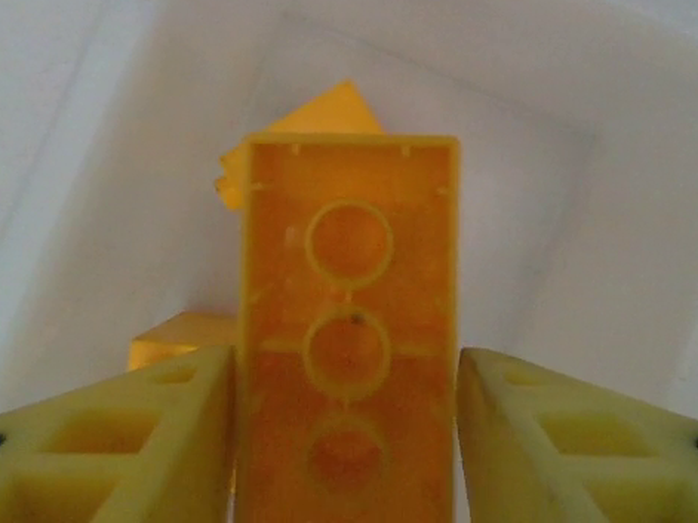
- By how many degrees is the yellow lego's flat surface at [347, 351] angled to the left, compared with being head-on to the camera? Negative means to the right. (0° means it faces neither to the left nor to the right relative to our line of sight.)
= -2
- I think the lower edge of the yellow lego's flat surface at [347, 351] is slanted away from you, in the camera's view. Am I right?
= yes
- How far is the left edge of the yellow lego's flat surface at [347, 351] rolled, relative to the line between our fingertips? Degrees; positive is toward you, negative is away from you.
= 2
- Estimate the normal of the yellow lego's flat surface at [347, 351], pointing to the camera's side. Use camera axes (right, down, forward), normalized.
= [0.03, 0.10, -0.99]
